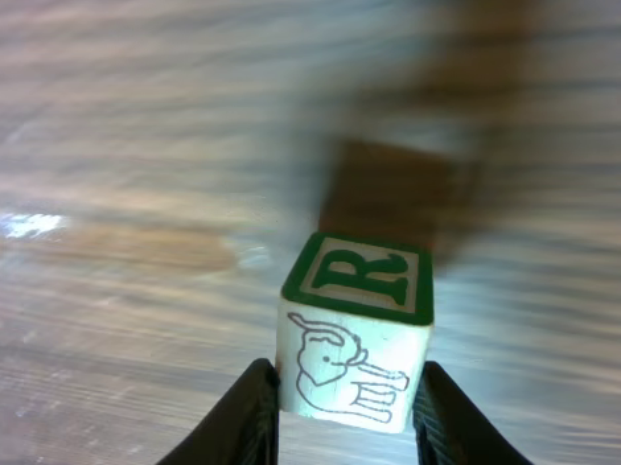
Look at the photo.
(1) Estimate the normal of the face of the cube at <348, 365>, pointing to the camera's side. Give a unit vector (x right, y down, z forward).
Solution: x=-0.23, y=0.43, z=-0.87
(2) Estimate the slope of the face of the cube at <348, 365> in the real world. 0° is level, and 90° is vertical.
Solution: 7 deg
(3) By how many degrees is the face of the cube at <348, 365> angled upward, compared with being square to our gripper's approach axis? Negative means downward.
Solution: -1
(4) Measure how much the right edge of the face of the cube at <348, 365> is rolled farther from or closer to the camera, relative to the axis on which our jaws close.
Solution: 7 deg closer
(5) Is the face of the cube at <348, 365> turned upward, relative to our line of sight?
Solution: No
